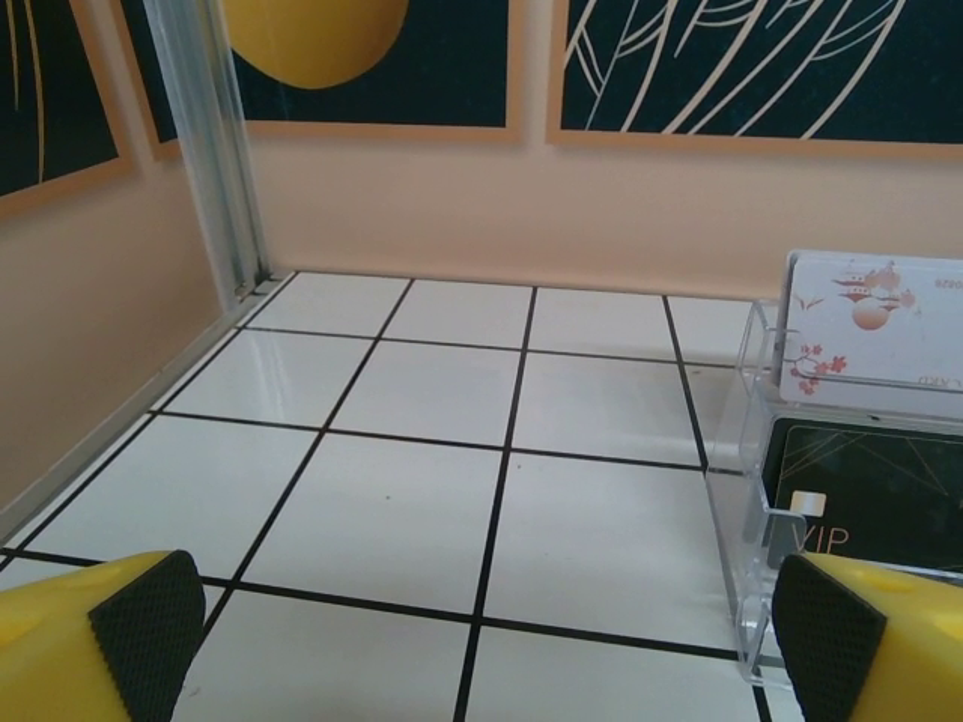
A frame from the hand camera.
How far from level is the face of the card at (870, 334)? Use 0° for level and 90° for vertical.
60°
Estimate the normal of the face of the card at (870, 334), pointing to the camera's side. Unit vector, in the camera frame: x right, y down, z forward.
x=-0.15, y=0.02, z=-0.99
